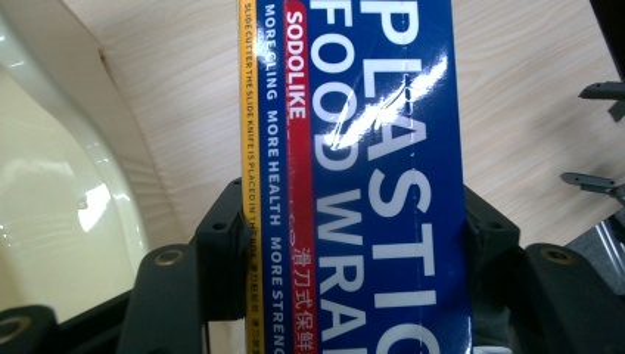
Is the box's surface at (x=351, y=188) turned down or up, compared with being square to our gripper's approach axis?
up
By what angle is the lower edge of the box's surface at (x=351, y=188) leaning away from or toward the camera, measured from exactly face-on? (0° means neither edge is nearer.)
toward by 2°
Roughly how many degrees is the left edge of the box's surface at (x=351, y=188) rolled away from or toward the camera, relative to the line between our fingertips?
toward by 2°
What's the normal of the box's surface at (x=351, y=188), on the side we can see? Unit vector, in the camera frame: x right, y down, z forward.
(0.03, -0.08, -1.00)
